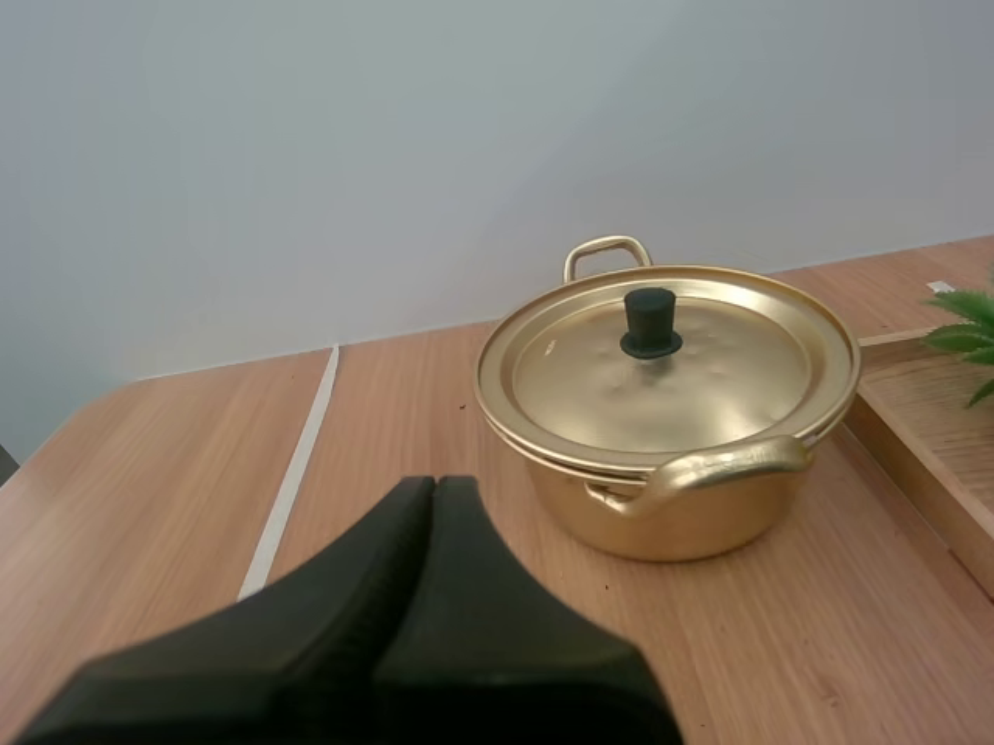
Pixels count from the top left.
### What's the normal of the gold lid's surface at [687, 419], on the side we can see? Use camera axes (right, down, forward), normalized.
[-0.18, -0.82, -0.54]

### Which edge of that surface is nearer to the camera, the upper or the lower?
lower

